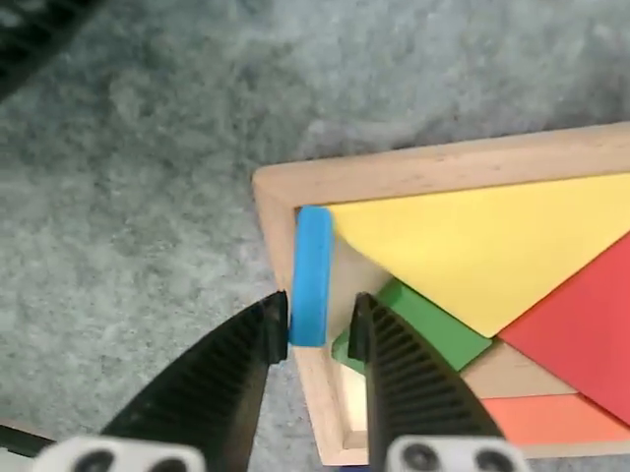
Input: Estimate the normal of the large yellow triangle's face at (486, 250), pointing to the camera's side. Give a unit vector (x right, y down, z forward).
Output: [-0.05, 0.48, -0.88]
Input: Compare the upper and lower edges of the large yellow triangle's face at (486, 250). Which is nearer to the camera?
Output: upper
